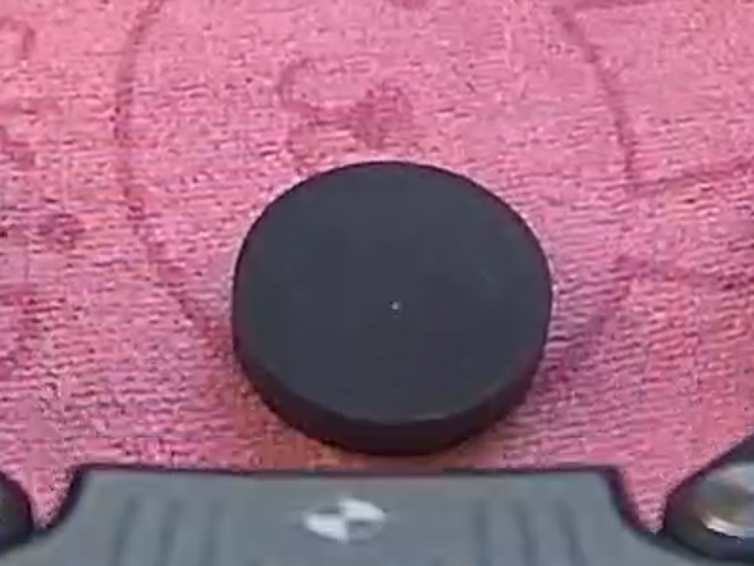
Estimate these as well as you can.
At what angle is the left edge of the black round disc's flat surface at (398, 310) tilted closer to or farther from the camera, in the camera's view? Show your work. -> Normal (right, down, forward): x=0.01, y=-0.56, z=-0.83
Result: closer by 1 degree
